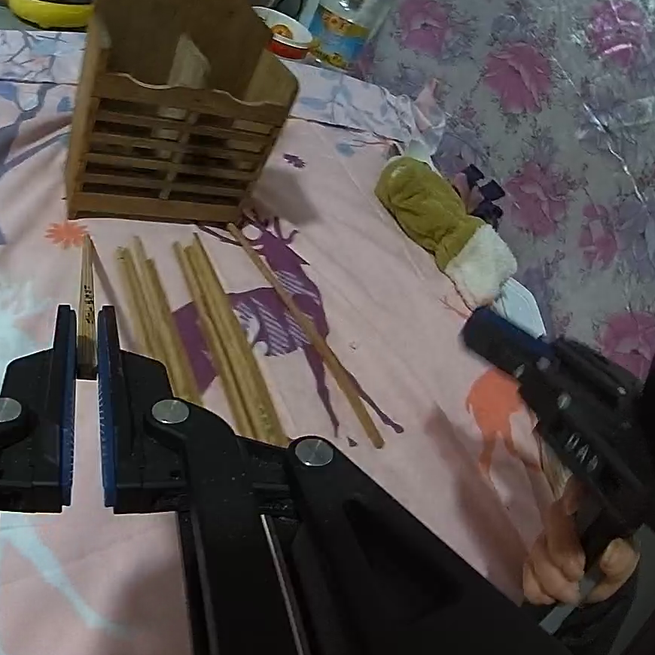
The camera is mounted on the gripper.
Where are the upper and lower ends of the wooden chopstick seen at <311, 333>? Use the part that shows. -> <230, 223> and <384, 445>
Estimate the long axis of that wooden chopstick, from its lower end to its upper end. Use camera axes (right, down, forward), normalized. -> [-0.59, -0.79, 0.15]
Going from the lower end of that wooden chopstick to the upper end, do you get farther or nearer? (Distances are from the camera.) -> farther
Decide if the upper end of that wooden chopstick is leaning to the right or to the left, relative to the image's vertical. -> left
